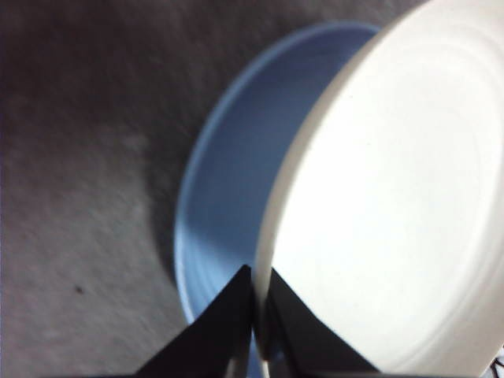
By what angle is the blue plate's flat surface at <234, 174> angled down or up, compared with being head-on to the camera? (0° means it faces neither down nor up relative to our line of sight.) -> 10° down
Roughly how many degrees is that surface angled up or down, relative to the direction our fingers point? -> 7° up
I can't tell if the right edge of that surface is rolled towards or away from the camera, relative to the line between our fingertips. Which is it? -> Away from the camera
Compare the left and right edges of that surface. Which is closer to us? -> The left edge
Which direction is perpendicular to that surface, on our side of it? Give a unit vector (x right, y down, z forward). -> x=0.54, y=0.19, z=-0.82
